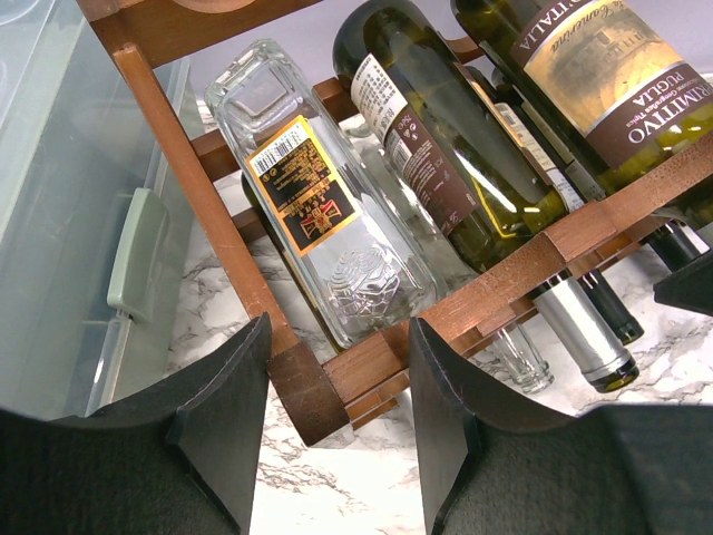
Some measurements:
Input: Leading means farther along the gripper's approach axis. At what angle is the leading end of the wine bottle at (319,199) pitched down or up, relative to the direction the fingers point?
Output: 26° up
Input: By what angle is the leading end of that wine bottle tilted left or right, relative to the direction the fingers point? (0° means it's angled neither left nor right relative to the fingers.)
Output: 33° left
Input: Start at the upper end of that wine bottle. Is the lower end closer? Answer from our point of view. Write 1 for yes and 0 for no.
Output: 1
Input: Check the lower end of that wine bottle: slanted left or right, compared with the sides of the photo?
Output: right
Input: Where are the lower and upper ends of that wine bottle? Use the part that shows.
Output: (396,326) and (233,56)
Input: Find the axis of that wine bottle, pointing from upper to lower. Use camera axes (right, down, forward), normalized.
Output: x=0.50, y=0.84, z=-0.22
